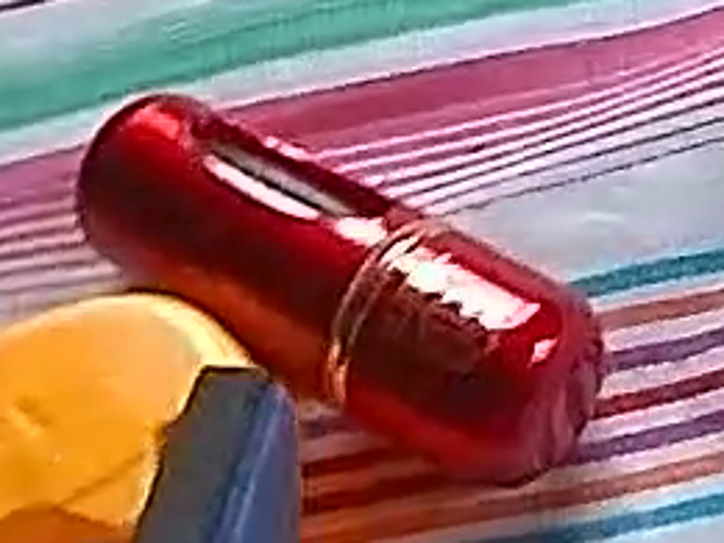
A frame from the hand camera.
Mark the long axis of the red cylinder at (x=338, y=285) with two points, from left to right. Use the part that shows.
(x=94, y=136) and (x=585, y=428)
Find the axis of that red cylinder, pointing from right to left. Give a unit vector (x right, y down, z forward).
[-0.76, -0.45, 0.46]
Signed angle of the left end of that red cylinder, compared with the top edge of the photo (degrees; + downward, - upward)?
-31
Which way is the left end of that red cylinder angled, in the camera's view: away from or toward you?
away from me
